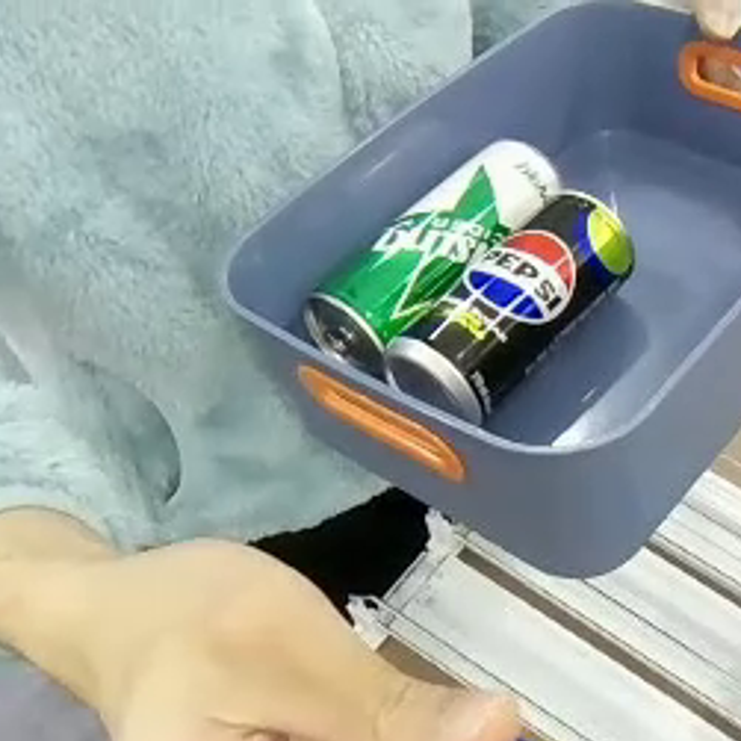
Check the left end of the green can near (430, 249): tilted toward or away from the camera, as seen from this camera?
toward
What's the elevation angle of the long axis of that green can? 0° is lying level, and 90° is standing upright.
1 deg
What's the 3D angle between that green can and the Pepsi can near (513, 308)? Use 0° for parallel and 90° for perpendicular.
3 deg
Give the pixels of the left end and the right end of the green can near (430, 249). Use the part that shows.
(323, 350) and (540, 153)
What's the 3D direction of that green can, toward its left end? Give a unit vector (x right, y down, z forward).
[-0.67, 0.67, -0.33]
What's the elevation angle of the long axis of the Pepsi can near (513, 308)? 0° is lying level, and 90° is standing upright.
0 deg
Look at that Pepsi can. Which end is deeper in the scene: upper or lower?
the upper end
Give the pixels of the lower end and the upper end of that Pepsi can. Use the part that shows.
(419, 409) and (610, 208)
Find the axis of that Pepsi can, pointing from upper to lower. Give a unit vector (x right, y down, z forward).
[-0.63, 0.68, -0.37]
